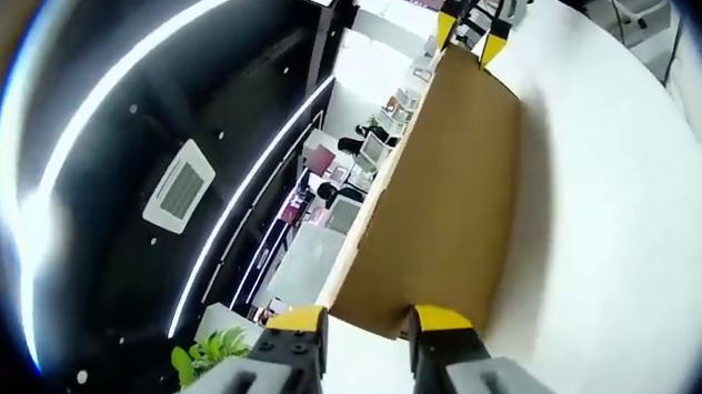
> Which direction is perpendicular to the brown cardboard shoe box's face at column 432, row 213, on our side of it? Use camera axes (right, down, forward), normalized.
[0.23, -0.27, -0.93]
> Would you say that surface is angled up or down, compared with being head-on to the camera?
Up
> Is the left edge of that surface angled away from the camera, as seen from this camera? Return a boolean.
False
